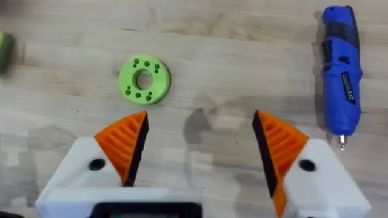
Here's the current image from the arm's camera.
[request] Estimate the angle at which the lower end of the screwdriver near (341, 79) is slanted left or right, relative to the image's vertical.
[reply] Right by 1 degree.
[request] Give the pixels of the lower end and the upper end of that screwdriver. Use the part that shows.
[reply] (342, 150) and (341, 4)
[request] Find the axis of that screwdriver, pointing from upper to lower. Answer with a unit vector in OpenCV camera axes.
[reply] [-0.04, 1.00, -0.06]
